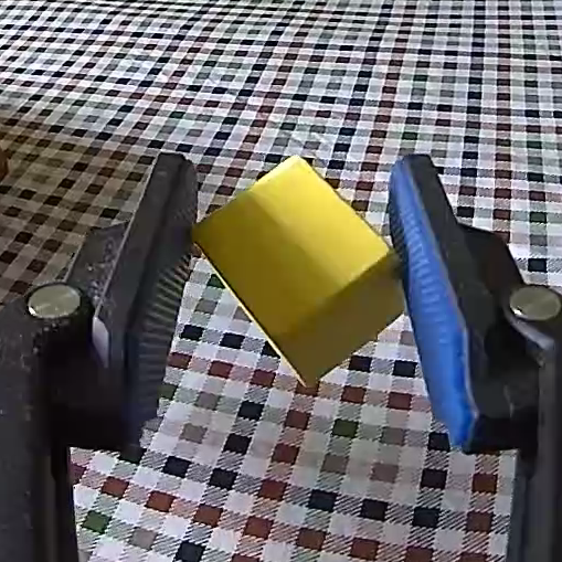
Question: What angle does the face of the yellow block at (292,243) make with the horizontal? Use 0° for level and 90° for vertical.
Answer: 22°

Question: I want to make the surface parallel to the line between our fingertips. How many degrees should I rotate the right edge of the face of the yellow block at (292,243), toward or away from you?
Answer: turn it 11° away from me

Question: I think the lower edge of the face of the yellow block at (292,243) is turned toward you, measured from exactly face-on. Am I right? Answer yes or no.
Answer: yes

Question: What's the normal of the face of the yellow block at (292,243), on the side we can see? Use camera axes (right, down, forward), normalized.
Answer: x=-0.19, y=-0.34, z=-0.92

